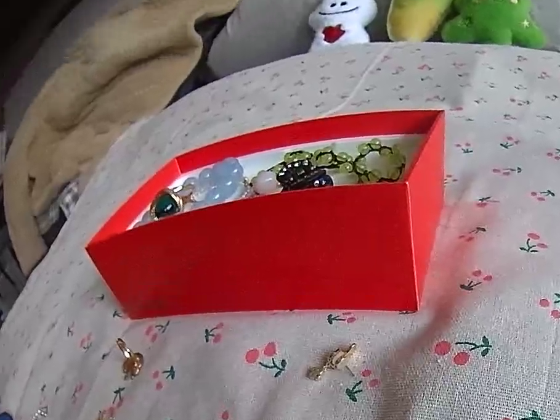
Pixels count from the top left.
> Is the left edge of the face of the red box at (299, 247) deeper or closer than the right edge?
Deeper
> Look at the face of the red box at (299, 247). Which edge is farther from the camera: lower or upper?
The lower edge
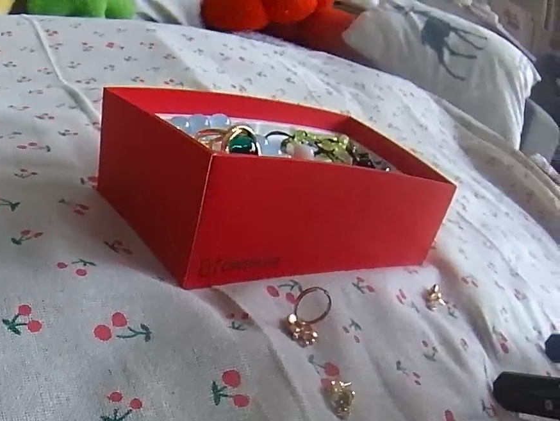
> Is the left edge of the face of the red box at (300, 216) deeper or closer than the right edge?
Closer
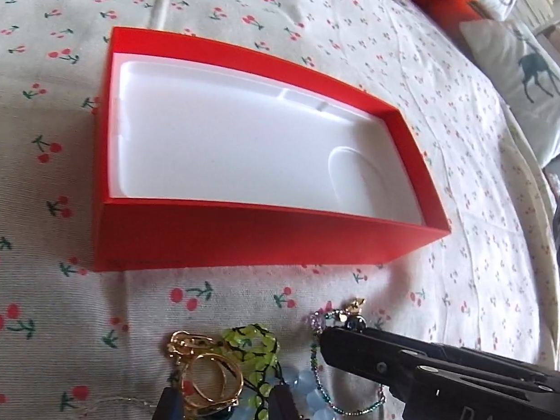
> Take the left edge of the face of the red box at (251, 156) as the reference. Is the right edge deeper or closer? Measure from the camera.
Deeper
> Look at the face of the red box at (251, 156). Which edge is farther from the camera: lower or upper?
The upper edge
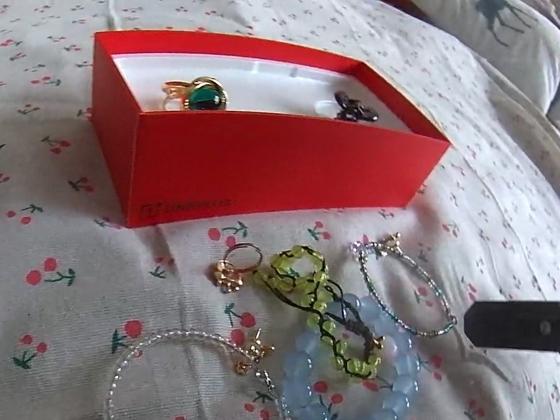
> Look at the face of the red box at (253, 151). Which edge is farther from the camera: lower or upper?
The lower edge
